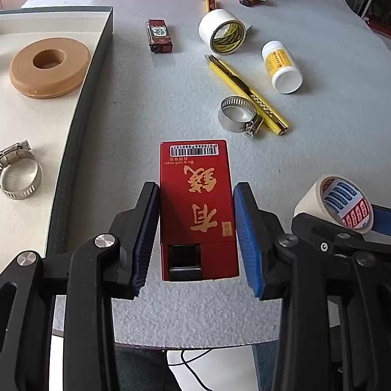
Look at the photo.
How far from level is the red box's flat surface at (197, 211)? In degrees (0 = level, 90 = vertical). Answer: 13°
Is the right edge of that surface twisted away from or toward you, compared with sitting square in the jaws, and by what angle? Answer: away from me by 1°
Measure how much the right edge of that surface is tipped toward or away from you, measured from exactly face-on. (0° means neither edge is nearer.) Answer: away from me by 3°
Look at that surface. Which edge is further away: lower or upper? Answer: the upper edge
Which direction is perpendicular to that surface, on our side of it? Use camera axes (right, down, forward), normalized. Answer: (0.04, -0.27, -0.96)
